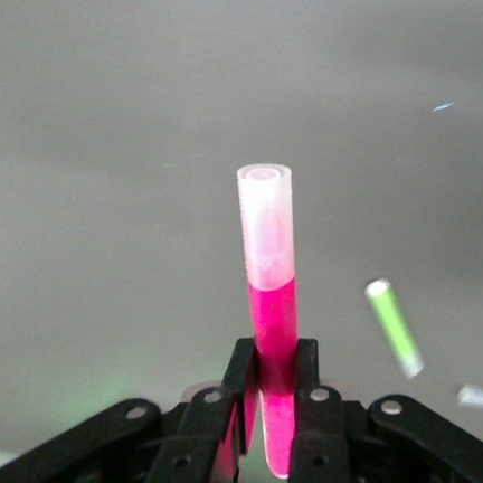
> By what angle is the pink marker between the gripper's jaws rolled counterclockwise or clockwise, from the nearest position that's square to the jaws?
0 deg
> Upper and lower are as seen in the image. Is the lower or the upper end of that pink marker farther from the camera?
lower
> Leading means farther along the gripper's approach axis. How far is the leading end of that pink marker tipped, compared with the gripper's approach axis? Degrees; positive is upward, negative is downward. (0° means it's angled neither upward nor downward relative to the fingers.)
-70
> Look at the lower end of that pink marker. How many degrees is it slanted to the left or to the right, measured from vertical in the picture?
right by 4 deg
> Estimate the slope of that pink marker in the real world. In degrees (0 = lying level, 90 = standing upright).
11 deg
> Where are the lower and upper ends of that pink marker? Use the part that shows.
283,475 and 263,164
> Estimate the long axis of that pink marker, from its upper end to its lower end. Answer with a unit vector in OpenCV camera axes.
(0.08, 0.89, 0.45)
